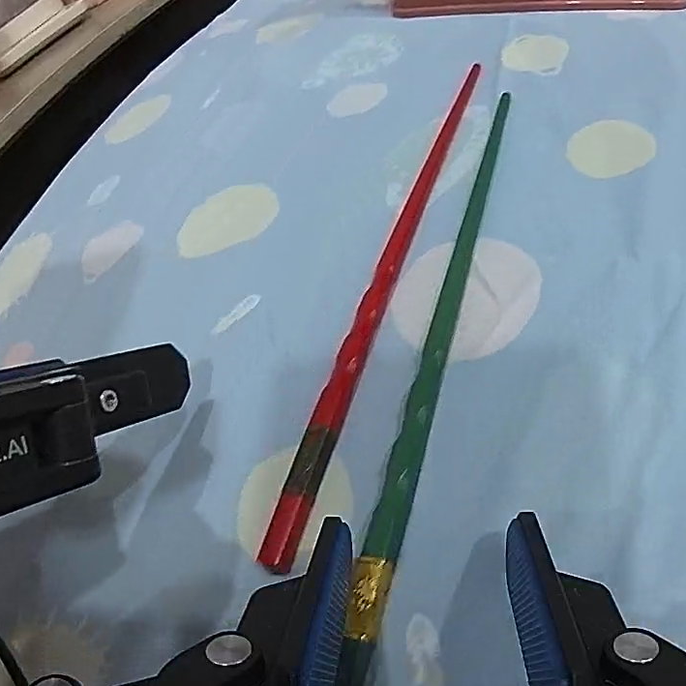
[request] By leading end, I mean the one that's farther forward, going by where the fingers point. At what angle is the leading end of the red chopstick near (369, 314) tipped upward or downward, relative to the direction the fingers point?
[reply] 44° upward.
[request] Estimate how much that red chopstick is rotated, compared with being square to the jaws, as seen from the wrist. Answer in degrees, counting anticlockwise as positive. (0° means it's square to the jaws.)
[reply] -21
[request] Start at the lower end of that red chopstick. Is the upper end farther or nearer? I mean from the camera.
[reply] Farther.
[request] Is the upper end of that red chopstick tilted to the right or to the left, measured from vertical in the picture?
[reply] To the right.
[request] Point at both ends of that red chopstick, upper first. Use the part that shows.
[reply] (477, 63) and (272, 571)
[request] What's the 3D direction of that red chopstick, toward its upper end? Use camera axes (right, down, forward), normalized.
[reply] x=0.33, y=-0.79, z=0.52
